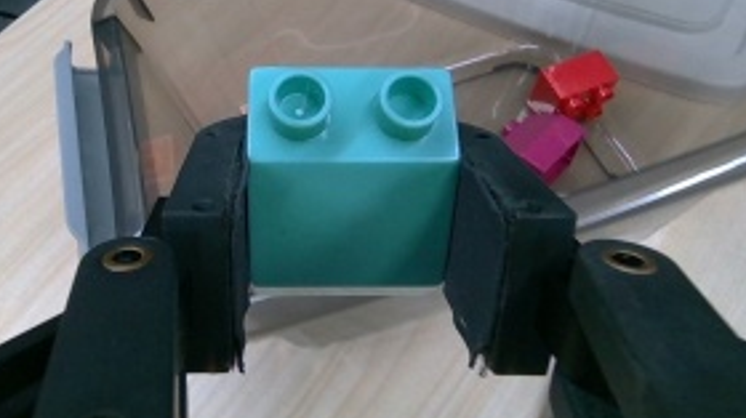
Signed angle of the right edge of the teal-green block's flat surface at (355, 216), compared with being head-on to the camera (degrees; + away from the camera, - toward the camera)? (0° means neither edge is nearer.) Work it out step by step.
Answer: Normal (right, down, forward): [0.09, 0.43, -0.90]
Result: 4
